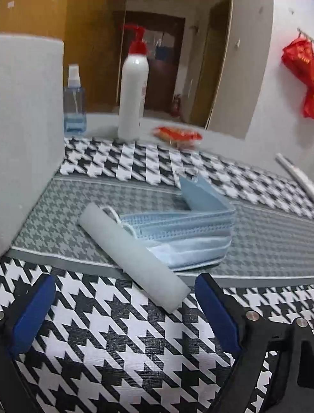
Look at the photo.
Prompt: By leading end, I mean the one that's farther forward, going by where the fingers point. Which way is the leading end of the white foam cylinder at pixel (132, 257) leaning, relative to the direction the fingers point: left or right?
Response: Left

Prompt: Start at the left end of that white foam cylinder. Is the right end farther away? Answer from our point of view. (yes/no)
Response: No

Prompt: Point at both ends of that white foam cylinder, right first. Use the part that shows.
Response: (182, 303) and (84, 209)

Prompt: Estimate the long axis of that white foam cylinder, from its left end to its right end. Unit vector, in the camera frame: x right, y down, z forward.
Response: (0.73, 0.55, -0.41)

